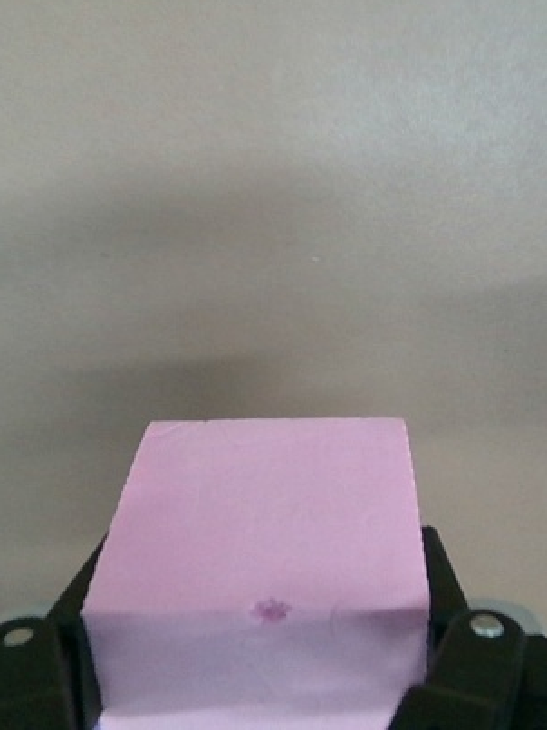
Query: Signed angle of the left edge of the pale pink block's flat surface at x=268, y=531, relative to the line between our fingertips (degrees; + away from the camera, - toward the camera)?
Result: 0
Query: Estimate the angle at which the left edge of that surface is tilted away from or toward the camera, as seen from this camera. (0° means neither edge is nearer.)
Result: 4° away
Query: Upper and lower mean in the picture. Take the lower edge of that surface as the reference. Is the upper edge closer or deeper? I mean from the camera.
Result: deeper
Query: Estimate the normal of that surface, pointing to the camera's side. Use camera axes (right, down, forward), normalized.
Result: x=-0.04, y=-0.89, z=-0.46
